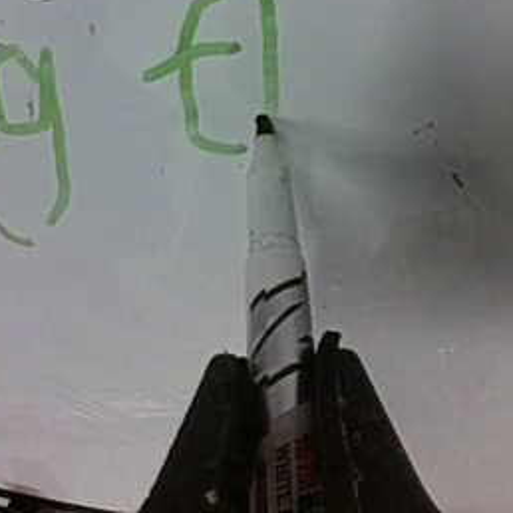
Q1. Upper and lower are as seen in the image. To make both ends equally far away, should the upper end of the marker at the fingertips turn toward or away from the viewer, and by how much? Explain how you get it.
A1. Ends: upper x=265, y=116; lower x=295, y=512
Axis, lower to upper (right, down, forward): [-0.02, -0.62, 0.79]
Result: turn it toward the viewer by 52 degrees

